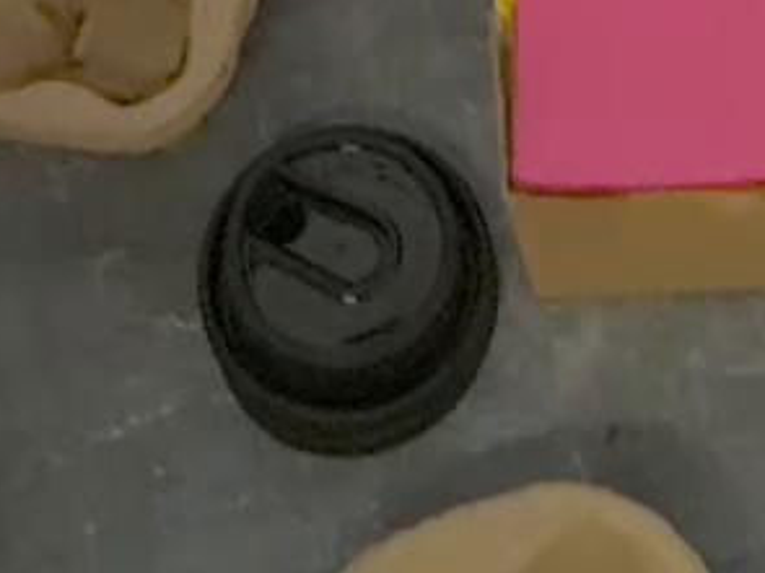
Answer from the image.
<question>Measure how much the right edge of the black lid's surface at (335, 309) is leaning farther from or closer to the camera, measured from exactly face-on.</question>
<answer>7 degrees closer</answer>
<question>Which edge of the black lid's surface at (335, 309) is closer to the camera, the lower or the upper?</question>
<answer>lower</answer>
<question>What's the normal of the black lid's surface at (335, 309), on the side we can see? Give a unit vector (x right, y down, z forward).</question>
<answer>(-0.09, -0.45, -0.89)</answer>
